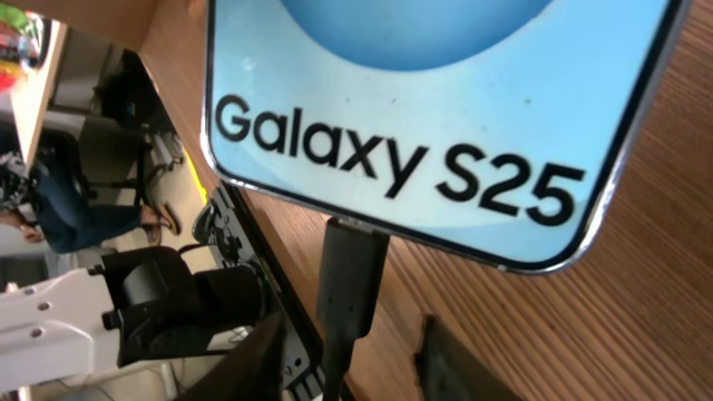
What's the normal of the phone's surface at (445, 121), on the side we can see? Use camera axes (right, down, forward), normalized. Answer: x=-0.37, y=0.18, z=-0.91
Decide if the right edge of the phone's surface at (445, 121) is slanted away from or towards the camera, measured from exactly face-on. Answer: Towards
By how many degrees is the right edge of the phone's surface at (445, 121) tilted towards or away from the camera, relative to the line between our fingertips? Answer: 22 degrees towards
